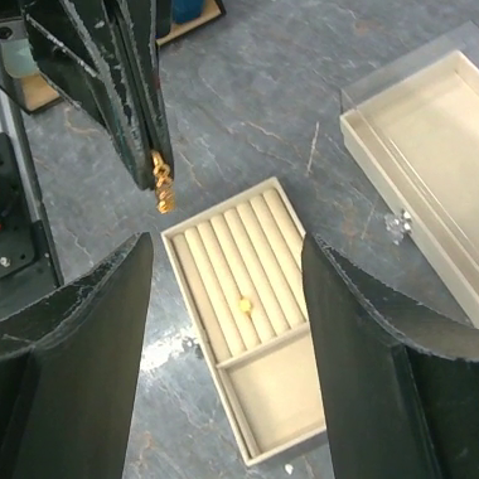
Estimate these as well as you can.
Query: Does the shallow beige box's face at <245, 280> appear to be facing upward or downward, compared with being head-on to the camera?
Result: Up.
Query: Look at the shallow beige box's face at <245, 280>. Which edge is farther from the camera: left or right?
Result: Left.
